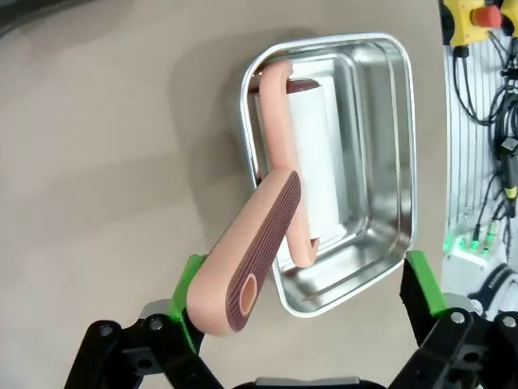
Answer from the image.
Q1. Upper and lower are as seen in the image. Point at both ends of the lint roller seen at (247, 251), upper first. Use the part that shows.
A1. (292, 170) and (203, 332)

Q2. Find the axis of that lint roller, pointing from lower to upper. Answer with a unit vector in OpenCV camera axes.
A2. (0.30, -0.45, 0.84)

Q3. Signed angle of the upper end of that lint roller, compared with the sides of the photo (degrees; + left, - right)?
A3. -29

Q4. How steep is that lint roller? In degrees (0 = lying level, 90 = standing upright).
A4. 48°.

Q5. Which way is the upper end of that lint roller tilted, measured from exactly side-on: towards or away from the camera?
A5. Away.

